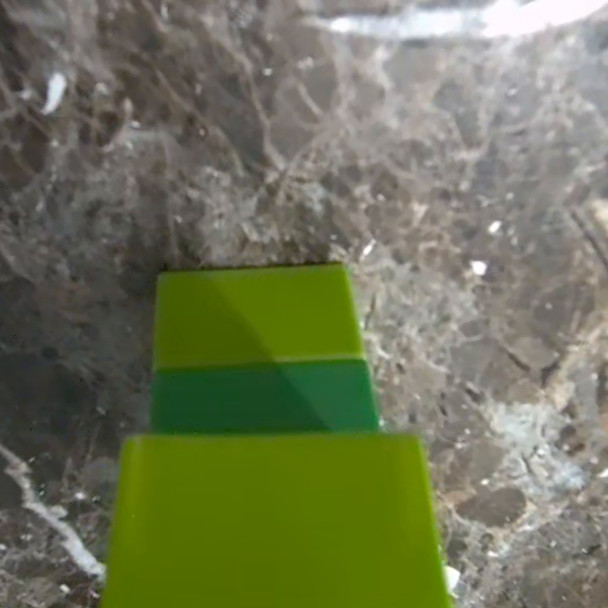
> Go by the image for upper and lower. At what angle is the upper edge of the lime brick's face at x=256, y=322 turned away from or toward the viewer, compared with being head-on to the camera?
away by 43°
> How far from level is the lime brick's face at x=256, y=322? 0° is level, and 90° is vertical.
90°
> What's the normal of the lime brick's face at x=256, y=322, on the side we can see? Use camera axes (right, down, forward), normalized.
x=0.02, y=-0.70, z=-0.72
